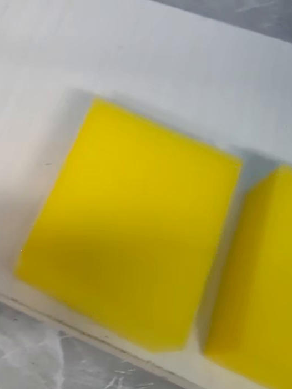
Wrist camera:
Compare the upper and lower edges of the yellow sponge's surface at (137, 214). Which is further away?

Upper

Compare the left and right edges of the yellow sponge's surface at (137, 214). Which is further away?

Right

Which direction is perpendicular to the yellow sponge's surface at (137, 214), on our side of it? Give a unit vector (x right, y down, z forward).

(0.35, -0.40, -0.85)

